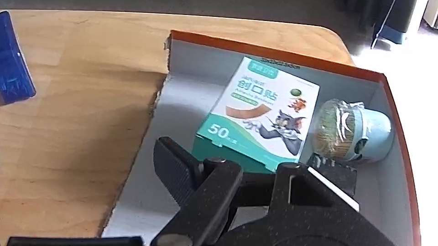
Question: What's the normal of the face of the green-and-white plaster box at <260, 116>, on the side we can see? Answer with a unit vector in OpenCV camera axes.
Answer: (0.18, -0.67, -0.72)

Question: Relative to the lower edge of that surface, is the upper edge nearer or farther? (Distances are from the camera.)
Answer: farther

